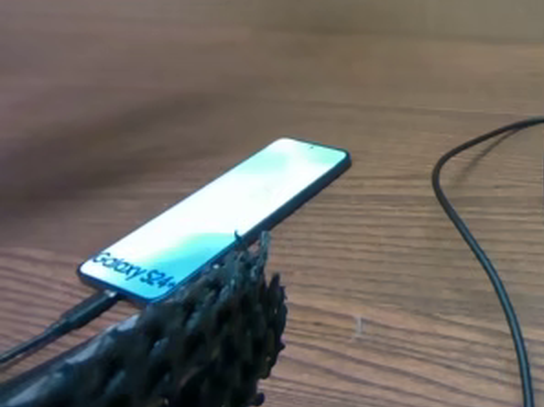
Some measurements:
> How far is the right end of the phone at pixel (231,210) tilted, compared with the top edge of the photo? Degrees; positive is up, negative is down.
32
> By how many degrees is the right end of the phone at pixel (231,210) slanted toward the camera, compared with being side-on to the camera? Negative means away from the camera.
-22
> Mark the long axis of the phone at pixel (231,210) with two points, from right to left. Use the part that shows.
(340,141) and (95,296)
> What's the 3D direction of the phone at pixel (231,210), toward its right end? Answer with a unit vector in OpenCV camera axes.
[0.75, -0.52, 0.40]
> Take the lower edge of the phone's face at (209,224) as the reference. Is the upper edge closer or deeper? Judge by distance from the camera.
deeper
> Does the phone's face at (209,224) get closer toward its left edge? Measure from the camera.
no
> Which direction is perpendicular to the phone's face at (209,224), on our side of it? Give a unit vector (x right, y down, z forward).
[-0.28, -0.80, -0.53]
